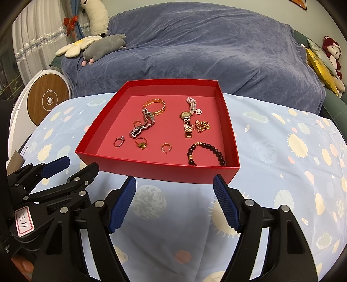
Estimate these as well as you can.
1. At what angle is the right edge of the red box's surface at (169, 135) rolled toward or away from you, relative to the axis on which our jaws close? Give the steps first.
Normal (right, down, forward): x=-0.06, y=-0.65, z=-0.76
Line between the fingertips: x=1.00, y=0.00, z=0.00
Result: Toward me by 4°.
